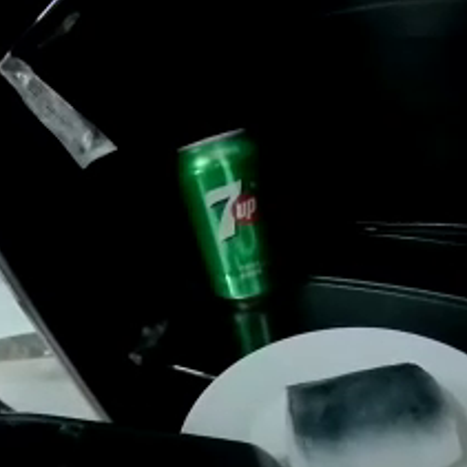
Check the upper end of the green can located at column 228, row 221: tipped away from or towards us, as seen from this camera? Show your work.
Ends: upper column 207, row 137; lower column 245, row 300
Axis, lower to upper (right, down, forward): (-0.22, -0.94, -0.26)
Result: Towards us.
